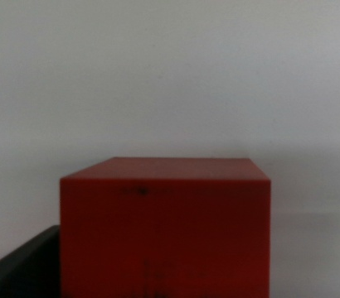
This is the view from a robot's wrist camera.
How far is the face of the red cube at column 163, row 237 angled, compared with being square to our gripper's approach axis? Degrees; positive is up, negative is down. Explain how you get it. Normal (right, down, forward): (-0.07, 0.07, -0.99)
Fingers: (0.11, -0.35, 0.93)
Result: 16
